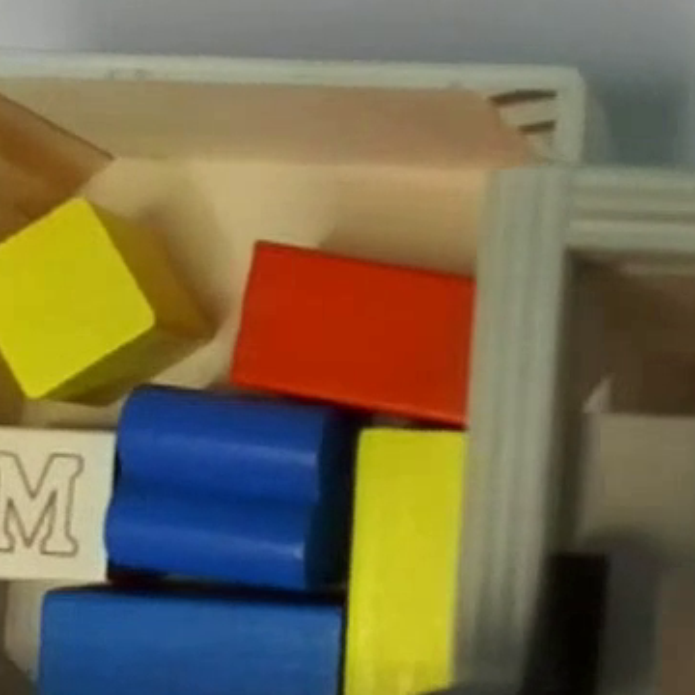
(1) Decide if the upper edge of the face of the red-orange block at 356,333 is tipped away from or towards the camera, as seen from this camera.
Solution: Away.
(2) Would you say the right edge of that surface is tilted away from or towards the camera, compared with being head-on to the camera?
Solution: Towards.
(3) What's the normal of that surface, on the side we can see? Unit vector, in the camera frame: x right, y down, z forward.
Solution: (-0.22, -0.21, -0.95)
